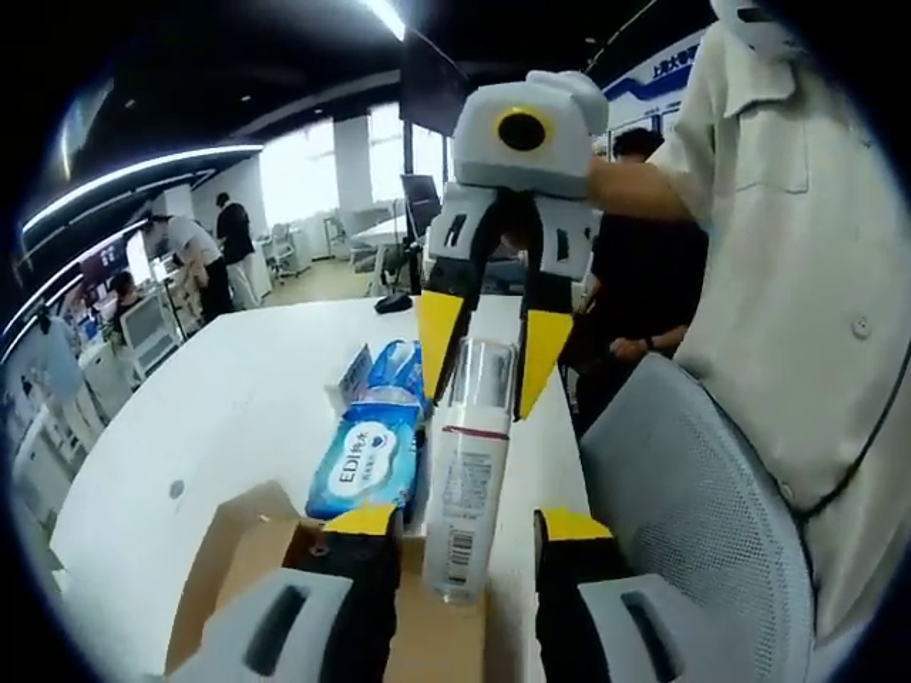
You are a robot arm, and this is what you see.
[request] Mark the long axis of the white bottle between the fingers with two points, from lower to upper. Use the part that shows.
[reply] (x=450, y=603) and (x=486, y=340)
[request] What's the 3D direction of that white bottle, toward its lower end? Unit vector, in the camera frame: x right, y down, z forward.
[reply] x=-0.14, y=0.95, z=-0.29
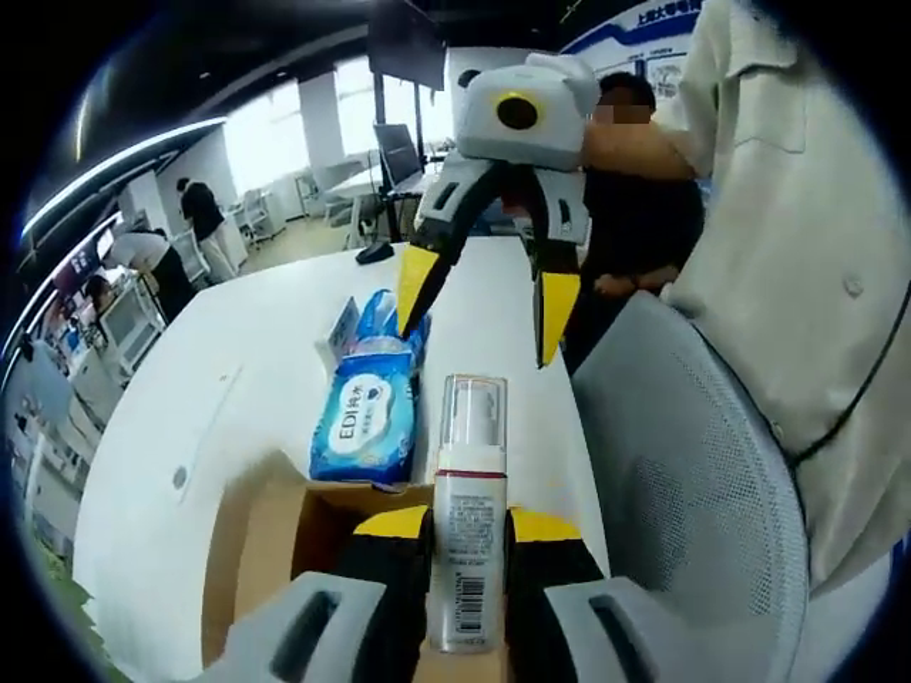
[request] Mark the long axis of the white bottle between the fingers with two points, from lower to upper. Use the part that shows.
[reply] (x=462, y=653) and (x=477, y=375)
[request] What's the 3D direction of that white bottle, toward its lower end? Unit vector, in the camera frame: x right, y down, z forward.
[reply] x=-0.08, y=0.86, z=-0.51
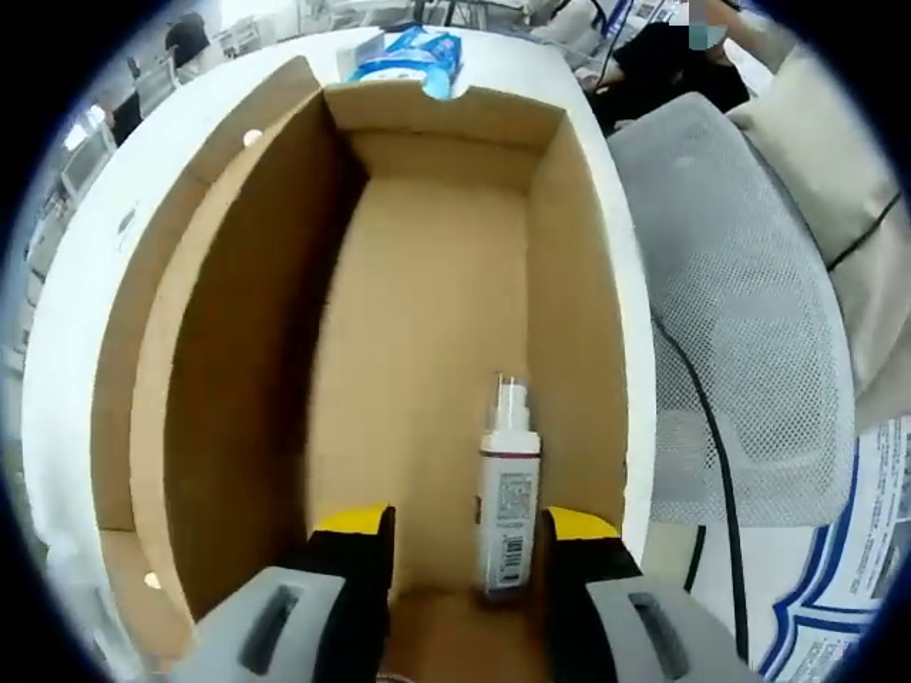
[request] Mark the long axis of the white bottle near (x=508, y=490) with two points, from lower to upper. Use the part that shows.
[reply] (x=501, y=601) and (x=511, y=376)
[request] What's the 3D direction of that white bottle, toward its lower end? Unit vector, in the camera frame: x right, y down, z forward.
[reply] x=-0.06, y=0.93, z=-0.37
